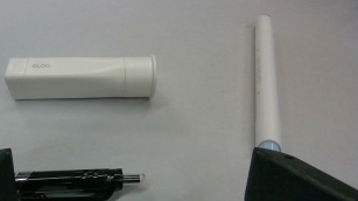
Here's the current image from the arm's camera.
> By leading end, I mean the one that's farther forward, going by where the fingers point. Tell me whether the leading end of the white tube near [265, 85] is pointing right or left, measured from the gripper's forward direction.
right
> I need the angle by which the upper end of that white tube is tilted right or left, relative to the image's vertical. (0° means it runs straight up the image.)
left by 2°
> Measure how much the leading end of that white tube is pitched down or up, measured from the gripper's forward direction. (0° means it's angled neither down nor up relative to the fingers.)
up by 37°
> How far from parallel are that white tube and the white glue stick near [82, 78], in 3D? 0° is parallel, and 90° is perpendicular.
73°
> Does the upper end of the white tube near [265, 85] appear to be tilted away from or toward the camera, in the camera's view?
away
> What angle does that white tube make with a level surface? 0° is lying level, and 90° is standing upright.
0°
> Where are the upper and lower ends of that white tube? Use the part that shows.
[263, 15] and [268, 151]
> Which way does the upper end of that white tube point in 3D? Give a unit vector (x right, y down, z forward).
(0.15, -0.67, 0.72)
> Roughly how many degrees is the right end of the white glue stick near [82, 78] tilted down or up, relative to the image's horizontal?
down by 1°
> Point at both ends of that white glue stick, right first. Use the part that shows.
[155, 79] and [4, 76]
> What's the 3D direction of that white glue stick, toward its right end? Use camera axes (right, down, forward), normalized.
(0.97, 0.04, 0.25)
